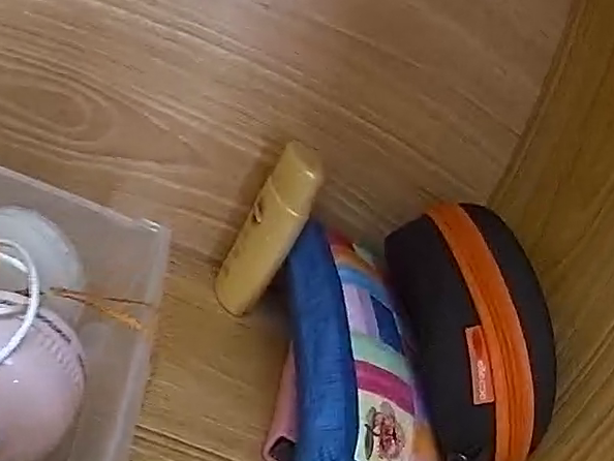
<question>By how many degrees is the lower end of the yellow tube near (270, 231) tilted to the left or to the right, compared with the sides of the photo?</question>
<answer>left by 27°</answer>
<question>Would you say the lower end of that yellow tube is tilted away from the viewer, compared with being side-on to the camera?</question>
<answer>yes</answer>
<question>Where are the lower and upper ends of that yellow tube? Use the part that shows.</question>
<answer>(226, 312) and (309, 148)</answer>
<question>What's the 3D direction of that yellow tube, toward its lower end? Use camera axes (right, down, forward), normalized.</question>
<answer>(-0.48, 0.80, 0.37)</answer>
